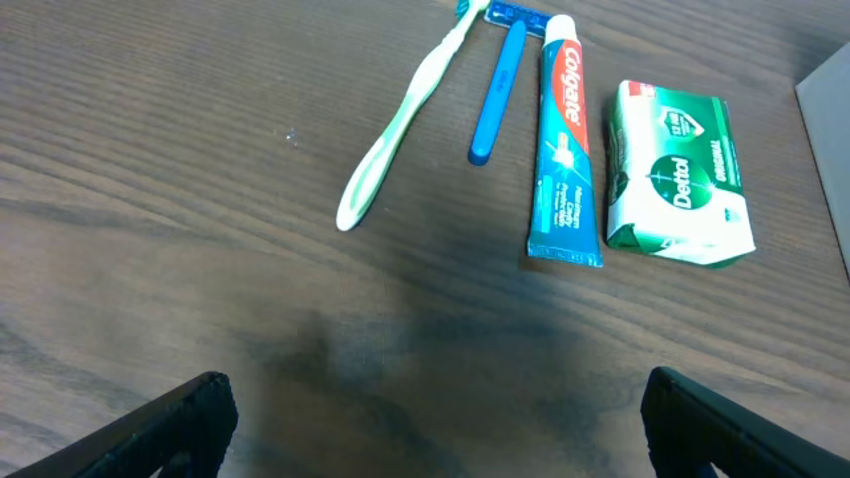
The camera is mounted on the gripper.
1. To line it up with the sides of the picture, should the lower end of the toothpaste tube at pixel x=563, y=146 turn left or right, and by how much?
Turn it 2° left
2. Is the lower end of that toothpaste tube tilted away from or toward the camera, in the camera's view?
Toward the camera
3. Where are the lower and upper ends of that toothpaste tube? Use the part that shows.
x=567, y=266 and x=559, y=15
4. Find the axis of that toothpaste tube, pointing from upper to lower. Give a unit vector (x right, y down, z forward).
(-0.09, 0.93, -0.36)
